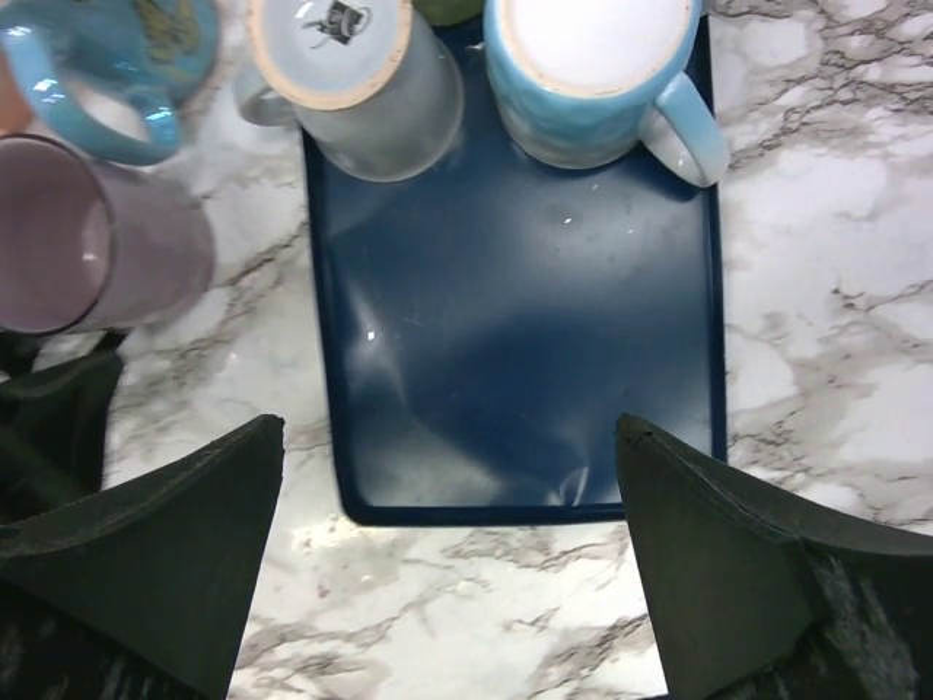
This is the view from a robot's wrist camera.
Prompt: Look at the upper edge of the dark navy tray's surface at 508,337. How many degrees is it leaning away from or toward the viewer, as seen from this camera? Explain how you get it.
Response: Normal (right, down, forward): (-0.12, 0.09, -0.99)
Result: Toward by 4°.

